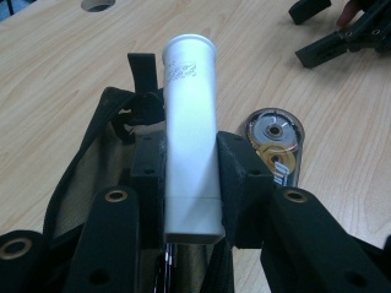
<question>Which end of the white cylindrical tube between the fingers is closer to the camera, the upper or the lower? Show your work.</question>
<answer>Ends: lower (196, 243); upper (187, 34)
Axis, upper to lower (right, down, forward): x=0.04, y=0.90, z=-0.43
Result: Lower</answer>
